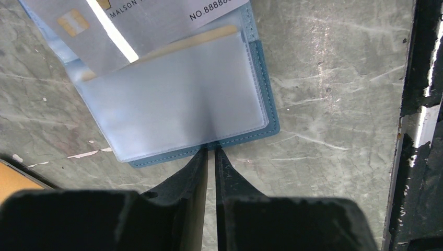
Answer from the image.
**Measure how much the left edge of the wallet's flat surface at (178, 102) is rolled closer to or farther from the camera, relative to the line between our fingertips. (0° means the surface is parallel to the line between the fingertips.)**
Farther from the camera by 1 degree

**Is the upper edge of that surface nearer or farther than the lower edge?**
Nearer

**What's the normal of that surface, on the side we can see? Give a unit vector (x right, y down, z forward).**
x=-0.03, y=0.46, z=-0.89

